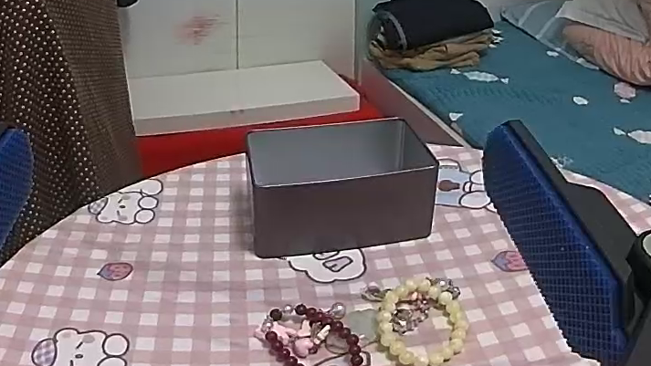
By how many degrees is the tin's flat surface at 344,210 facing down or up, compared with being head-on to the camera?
35 deg down

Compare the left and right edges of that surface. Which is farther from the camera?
Right

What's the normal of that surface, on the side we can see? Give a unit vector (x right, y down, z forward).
x=0.20, y=0.52, z=-0.83

